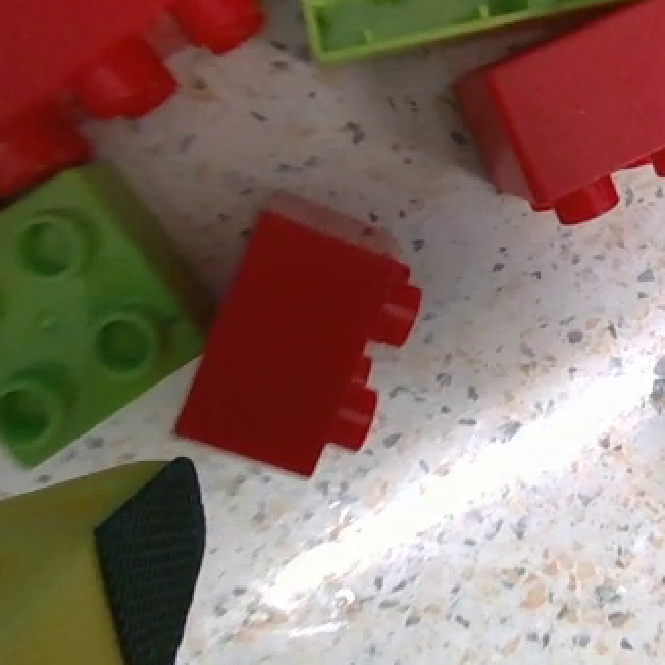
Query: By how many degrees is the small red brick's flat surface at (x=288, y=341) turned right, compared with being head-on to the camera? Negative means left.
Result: -5
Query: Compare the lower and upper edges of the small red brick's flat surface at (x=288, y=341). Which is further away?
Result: the lower edge
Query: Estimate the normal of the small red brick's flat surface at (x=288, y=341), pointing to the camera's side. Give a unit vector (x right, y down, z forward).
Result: [-0.03, 0.22, -0.97]
